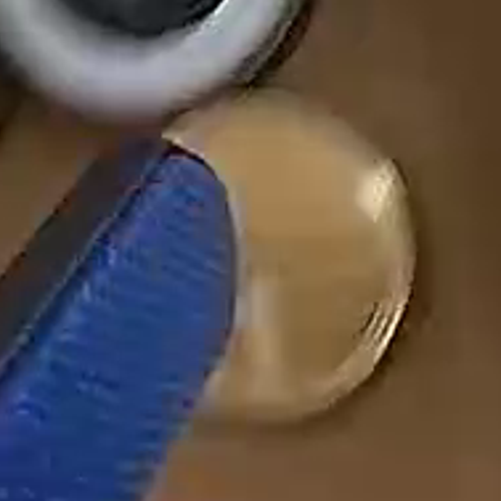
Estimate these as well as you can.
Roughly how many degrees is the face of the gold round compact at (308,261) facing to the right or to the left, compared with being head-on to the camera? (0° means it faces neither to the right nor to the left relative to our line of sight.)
to the left by 15 degrees

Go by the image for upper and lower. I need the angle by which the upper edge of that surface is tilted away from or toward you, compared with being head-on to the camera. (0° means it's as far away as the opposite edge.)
toward me by 4 degrees

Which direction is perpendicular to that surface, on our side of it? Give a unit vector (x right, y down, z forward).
(-0.29, 0.06, -0.96)

